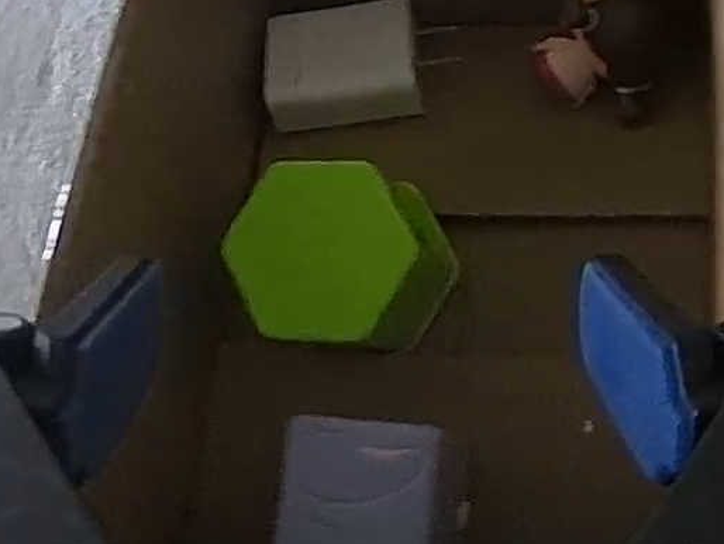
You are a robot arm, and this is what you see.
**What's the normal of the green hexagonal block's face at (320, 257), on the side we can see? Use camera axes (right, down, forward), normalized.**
(-0.25, -0.13, -0.96)

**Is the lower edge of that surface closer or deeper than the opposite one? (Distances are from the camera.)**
closer

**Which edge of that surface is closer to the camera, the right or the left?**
the right edge

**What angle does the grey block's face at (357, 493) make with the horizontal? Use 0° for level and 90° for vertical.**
6°

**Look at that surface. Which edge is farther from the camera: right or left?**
the left edge

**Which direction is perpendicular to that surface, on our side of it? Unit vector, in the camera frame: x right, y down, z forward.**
(-0.30, -0.28, -0.91)

